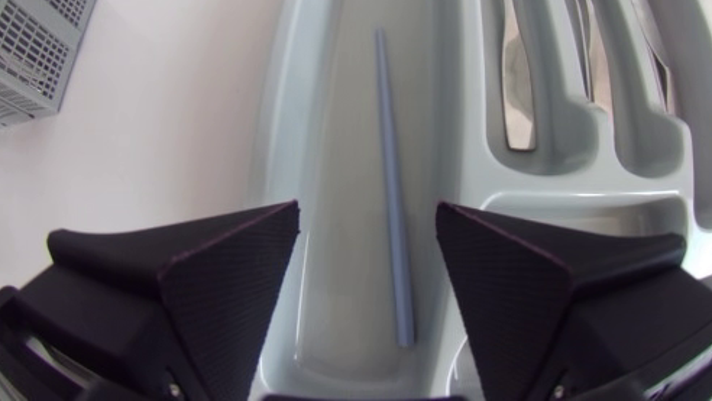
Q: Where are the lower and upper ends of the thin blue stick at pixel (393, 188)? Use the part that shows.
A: (406, 346) and (377, 28)
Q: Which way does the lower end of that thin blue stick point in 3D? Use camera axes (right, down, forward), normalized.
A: [0.06, 0.99, -0.13]
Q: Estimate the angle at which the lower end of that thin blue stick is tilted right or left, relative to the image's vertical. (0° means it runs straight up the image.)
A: 5 degrees right.
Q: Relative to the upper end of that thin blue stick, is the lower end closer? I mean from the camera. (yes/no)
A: Yes.
